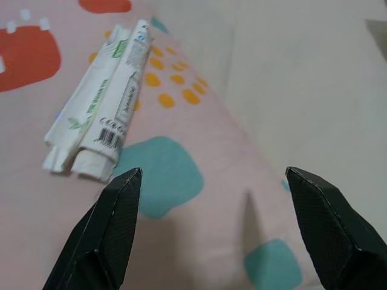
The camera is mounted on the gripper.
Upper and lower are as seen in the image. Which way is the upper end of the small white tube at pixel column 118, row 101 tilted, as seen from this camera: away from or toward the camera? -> away from the camera
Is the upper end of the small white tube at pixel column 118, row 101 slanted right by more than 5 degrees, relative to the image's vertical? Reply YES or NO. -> YES
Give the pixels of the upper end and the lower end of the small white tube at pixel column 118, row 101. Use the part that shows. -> column 146, row 21 and column 90, row 178
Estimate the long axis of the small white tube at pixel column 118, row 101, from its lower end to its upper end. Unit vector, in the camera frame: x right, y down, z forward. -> (0.09, -0.84, 0.54)
